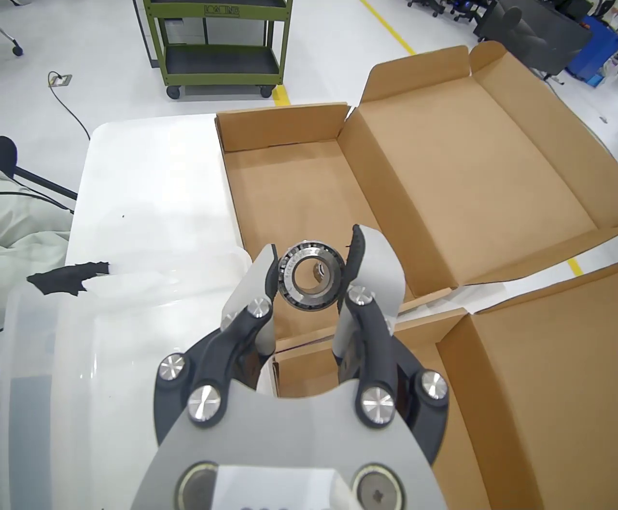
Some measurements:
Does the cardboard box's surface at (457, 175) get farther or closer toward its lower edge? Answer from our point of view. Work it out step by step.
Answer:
Normal (right, down, forward): x=-0.14, y=-0.30, z=-0.94
Result: Closer.
